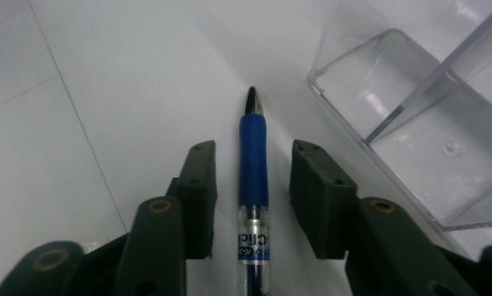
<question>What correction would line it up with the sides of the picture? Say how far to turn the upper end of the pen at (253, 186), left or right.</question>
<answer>0 degrees.</answer>
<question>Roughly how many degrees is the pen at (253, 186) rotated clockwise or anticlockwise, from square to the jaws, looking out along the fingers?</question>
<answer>Clockwise by 2 degrees.</answer>
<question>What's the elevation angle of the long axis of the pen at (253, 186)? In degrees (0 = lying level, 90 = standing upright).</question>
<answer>1 degree.</answer>
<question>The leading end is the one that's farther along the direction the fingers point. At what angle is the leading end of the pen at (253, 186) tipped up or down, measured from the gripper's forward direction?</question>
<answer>Up by 50 degrees.</answer>
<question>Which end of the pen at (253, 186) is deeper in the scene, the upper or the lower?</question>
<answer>Upper.</answer>
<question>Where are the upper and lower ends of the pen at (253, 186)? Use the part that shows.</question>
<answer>(253, 86) and (253, 295)</answer>
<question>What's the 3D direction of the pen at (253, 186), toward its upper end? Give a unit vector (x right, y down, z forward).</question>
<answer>(0.01, -0.93, 0.38)</answer>
